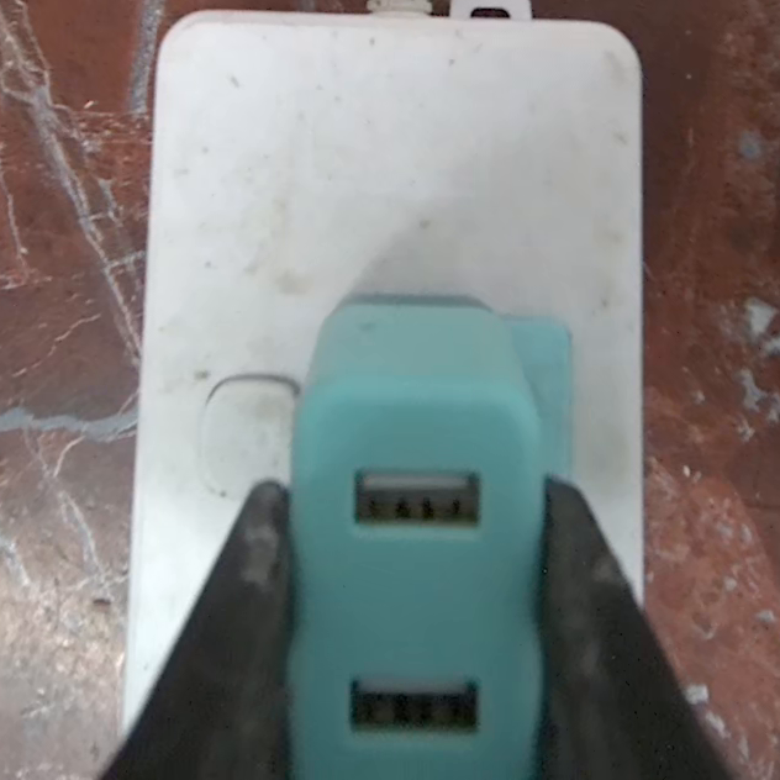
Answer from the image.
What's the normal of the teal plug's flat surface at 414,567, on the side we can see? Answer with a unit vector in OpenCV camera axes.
[0.01, 0.23, -0.97]
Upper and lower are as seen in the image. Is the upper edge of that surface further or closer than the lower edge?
Closer
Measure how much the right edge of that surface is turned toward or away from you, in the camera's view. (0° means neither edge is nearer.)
Away from me by 3°
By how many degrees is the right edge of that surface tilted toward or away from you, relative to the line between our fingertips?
Away from me by 1°
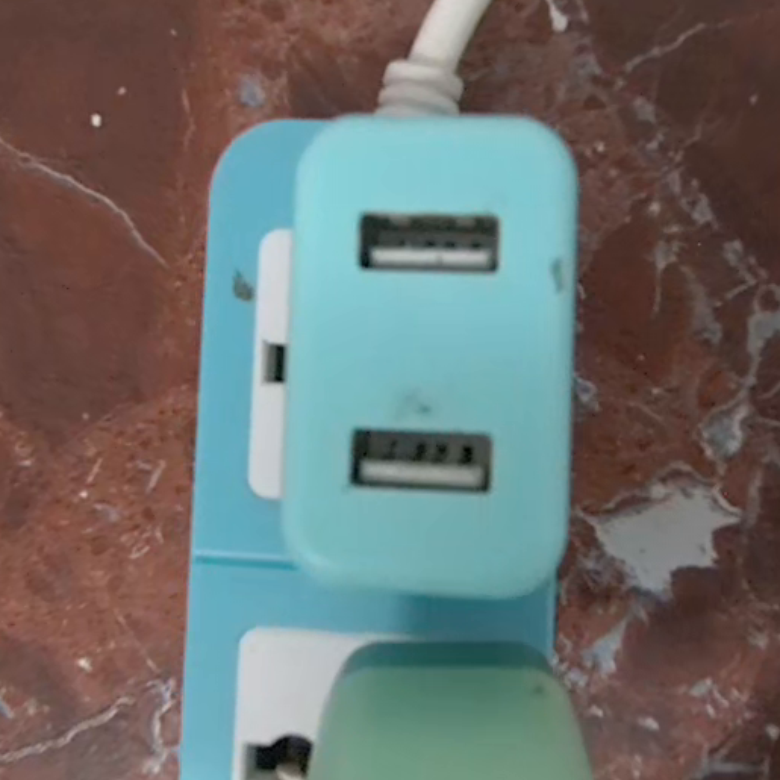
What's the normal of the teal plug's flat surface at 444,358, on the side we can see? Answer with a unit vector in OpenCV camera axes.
[-0.13, 0.02, -0.99]
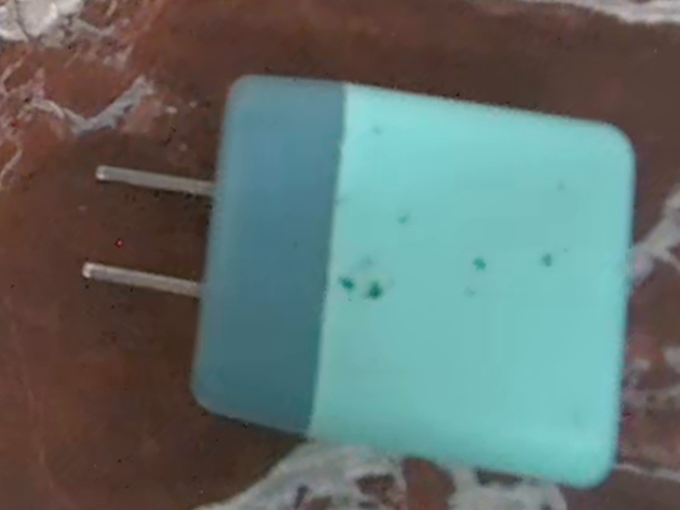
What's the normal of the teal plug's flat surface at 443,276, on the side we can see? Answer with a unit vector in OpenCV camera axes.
[0.16, -0.11, -0.98]
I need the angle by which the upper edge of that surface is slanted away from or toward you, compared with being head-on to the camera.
Away from me by 6°
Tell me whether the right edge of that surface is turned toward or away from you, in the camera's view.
Away from me
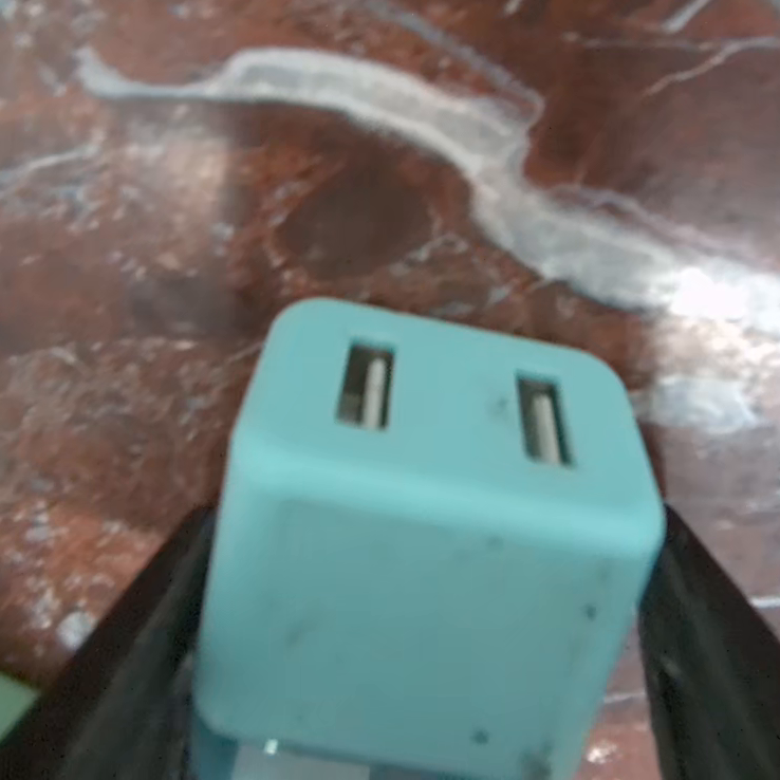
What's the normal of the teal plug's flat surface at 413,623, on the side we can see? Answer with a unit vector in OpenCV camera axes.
[-0.03, 0.55, -0.84]
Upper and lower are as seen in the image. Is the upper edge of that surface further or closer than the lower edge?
Closer
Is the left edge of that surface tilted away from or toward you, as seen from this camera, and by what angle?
0°
